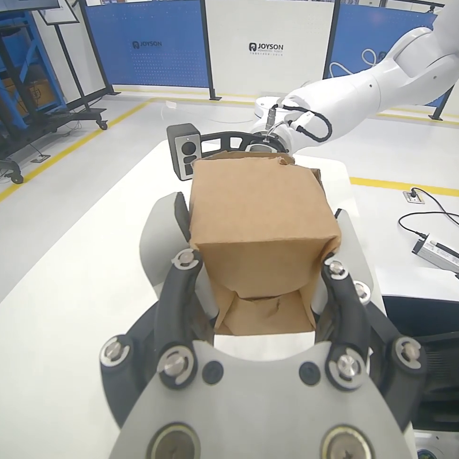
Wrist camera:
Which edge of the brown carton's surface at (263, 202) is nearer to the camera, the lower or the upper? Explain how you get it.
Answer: Normal (right, down, forward): [-0.11, -0.58, -0.81]
Result: Lower.
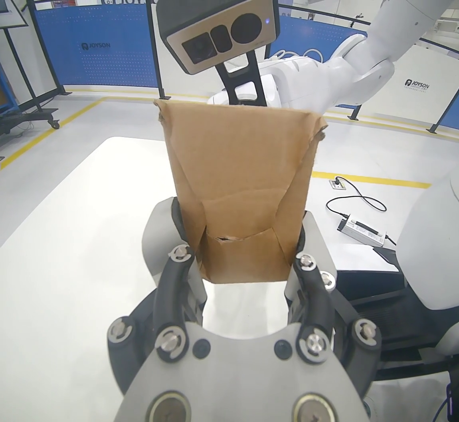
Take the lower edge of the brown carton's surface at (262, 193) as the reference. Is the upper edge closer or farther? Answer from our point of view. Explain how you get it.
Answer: Normal (right, down, forward): [-0.06, 0.43, -0.90]
Result: Closer.
